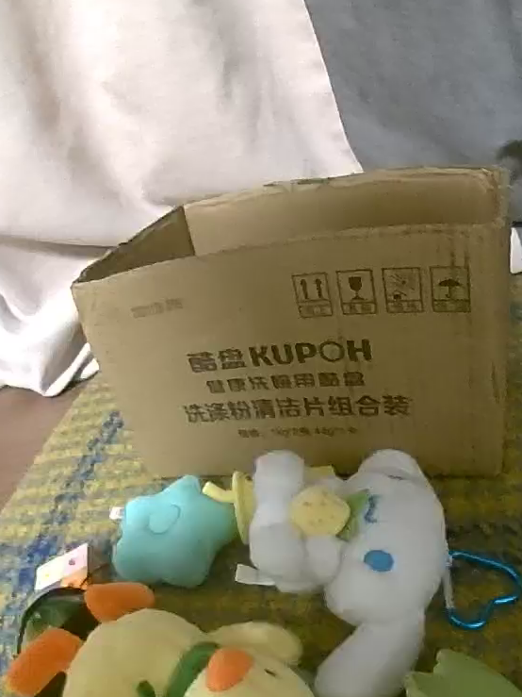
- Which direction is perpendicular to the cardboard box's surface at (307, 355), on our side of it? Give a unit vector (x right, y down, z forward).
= [-0.33, 0.52, -0.79]
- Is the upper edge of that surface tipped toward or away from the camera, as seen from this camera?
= toward
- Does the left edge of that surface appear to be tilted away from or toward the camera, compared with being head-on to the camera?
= away
